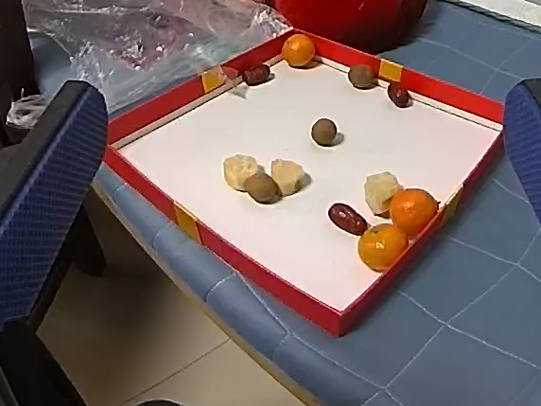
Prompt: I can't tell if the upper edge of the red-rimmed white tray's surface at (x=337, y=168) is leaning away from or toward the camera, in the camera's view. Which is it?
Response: away from the camera

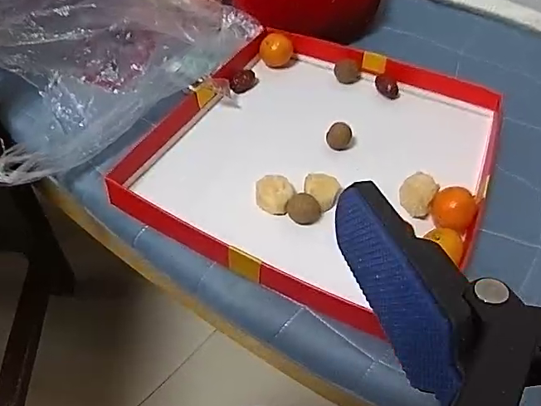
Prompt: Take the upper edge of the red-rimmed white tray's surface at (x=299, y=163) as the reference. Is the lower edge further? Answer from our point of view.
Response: no

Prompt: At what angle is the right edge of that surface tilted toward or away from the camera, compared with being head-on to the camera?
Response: 6° away from the camera

